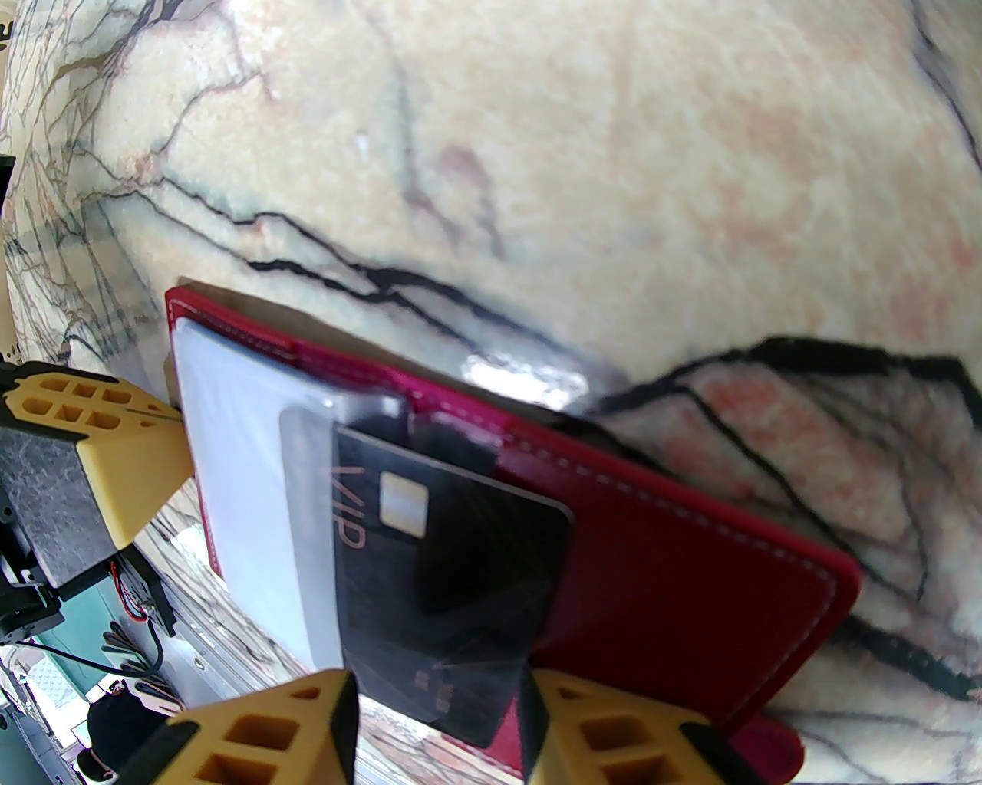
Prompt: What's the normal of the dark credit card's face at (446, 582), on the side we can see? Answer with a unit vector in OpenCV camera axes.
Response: (-0.40, 0.34, -0.85)

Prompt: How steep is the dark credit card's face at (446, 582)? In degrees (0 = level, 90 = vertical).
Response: 6°

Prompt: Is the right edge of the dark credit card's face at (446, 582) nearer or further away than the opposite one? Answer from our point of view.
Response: Nearer

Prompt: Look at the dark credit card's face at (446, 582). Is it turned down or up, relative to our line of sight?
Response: Down

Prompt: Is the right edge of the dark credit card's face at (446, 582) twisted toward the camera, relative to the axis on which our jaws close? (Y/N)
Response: Y

